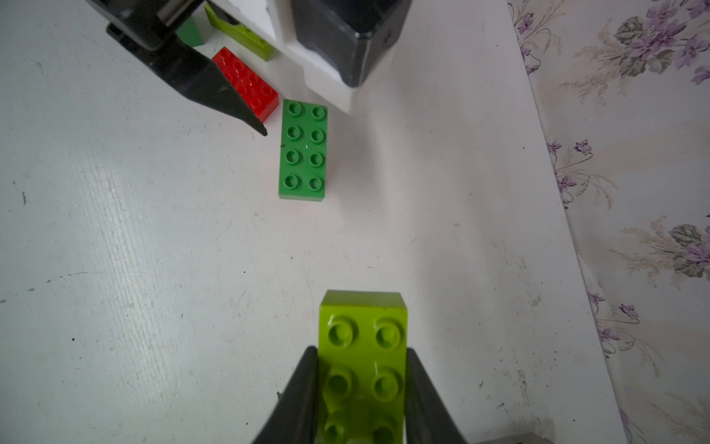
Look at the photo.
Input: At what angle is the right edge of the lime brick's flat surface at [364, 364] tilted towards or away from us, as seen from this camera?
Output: Away from us by 5 degrees.
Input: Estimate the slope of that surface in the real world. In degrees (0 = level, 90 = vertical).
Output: 13 degrees.
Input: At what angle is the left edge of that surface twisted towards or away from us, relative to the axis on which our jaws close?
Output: Towards us by 3 degrees.
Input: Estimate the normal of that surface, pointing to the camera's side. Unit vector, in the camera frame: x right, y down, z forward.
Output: [0.04, -0.04, -1.00]
